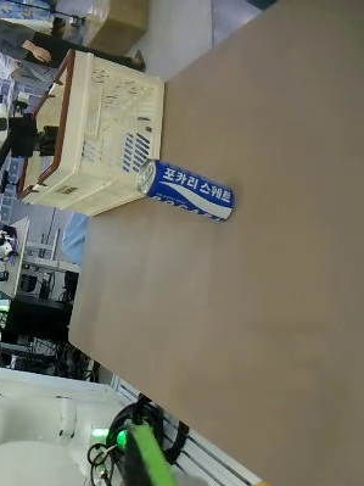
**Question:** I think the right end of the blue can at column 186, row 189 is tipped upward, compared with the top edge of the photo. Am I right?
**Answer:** no

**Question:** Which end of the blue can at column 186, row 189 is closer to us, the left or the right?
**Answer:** the left end

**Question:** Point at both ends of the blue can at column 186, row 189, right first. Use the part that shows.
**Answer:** column 233, row 208 and column 139, row 173

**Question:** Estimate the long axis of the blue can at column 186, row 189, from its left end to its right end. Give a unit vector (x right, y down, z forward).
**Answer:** [0.85, 0.27, 0.45]

